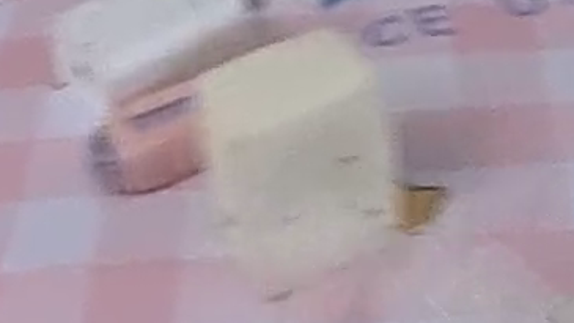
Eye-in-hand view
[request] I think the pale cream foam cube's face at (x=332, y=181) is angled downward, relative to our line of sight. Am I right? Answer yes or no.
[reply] yes
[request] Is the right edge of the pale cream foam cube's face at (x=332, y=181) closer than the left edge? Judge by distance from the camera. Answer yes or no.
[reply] no
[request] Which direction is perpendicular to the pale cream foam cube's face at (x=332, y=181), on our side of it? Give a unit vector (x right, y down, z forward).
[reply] [0.37, 0.52, -0.77]
